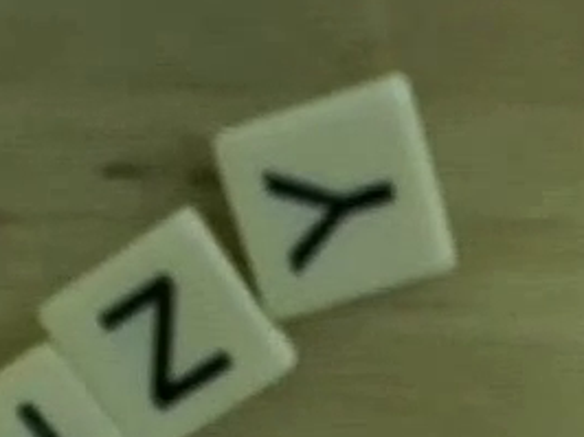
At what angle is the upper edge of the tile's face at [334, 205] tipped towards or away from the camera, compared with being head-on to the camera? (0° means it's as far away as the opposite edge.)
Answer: 12 deg towards the camera
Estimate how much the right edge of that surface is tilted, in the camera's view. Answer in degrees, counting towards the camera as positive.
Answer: 0
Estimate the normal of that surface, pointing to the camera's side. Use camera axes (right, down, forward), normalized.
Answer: x=-0.02, y=0.21, z=-0.98
